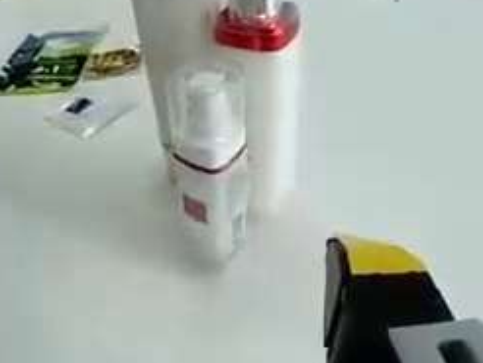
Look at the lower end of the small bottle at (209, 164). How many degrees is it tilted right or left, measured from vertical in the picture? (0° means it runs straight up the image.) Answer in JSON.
{"direction": "right", "degrees": 4}

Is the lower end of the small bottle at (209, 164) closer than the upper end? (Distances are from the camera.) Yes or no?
no

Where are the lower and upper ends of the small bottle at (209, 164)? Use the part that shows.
(214, 264) and (201, 64)

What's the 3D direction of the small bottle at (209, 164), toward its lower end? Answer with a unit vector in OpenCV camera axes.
(0.02, 0.79, 0.62)

